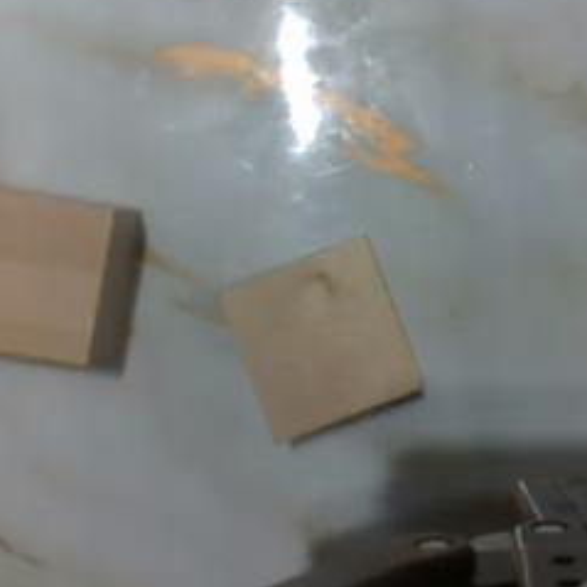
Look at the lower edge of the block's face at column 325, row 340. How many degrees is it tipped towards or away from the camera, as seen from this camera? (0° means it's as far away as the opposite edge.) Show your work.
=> Normal (right, down, forward): [-0.06, 0.03, -1.00]
Result: Away from the camera by 4°
